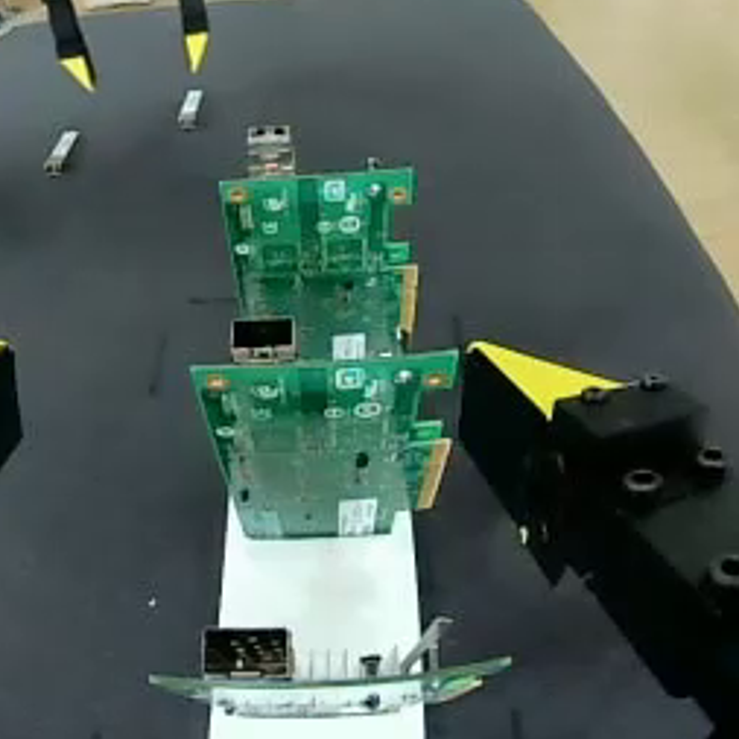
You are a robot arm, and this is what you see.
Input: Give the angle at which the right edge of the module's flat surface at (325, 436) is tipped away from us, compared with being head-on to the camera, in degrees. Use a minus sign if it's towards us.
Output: 3
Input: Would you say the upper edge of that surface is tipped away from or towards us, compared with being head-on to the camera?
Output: towards
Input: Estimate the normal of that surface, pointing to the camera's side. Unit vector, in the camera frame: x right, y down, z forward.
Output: [0.08, 0.81, -0.58]
